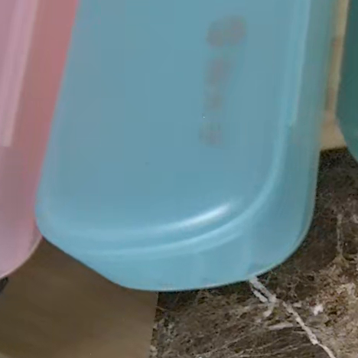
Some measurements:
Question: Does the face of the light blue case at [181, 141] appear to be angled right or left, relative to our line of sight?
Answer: left

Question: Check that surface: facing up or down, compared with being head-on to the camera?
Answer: up

